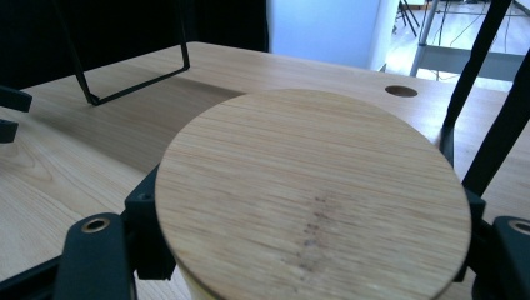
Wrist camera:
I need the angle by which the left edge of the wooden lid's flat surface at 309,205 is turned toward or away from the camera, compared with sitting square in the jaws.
1° toward the camera.

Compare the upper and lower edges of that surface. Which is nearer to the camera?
The lower edge.

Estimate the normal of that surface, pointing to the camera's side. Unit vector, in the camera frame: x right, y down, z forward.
[0.02, -0.73, -0.69]

